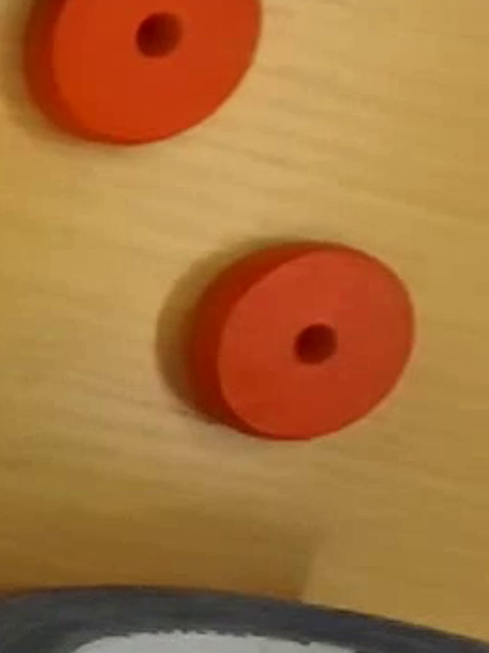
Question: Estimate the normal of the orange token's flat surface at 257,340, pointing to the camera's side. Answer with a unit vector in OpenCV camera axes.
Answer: [0.51, 0.18, -0.84]

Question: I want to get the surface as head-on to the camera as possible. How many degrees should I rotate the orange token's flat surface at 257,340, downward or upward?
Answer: turn it 13° up

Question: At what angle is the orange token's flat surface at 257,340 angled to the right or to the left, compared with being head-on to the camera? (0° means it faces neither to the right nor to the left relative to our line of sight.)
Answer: 32° right

